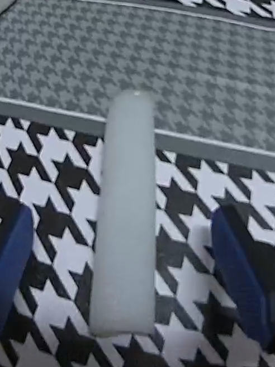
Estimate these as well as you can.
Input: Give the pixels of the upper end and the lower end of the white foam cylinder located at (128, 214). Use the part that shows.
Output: (132, 90) and (122, 337)
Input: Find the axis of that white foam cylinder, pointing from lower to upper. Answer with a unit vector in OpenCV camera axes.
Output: [0.02, -0.90, 0.43]
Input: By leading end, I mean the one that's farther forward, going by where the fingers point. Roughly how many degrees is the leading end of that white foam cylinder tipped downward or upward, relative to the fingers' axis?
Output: 39 degrees upward.
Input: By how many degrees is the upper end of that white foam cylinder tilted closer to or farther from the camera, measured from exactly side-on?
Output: 23 degrees farther from the camera.
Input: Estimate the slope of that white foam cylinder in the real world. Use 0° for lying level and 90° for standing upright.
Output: 3 degrees.
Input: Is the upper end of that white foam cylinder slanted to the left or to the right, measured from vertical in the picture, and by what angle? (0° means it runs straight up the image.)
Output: 2 degrees to the right.
